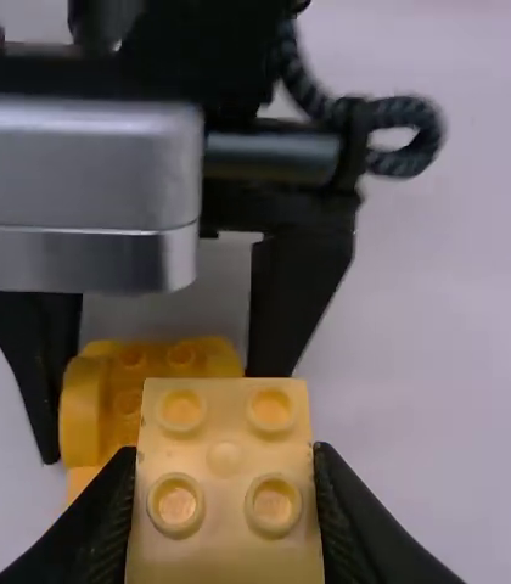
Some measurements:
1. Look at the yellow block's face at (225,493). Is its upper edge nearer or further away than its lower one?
further away
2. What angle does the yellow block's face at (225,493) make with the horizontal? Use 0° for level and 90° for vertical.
6 degrees
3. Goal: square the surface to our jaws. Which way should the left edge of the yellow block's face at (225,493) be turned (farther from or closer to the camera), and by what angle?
0 degrees
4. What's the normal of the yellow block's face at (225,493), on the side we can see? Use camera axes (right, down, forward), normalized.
(0.04, -0.52, -0.85)
